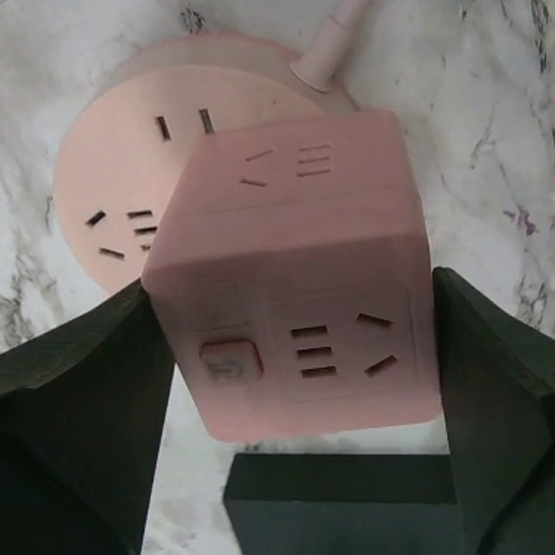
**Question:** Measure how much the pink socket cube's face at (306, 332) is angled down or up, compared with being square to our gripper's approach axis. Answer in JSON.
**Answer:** {"direction": "up", "degrees": 21}

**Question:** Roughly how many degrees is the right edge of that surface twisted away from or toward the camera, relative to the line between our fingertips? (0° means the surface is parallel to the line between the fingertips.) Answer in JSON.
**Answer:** {"direction": "away", "degrees": 1}

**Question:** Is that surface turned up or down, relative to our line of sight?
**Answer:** down

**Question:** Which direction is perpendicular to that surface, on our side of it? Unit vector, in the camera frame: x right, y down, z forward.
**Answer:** [-0.06, 0.58, -0.81]

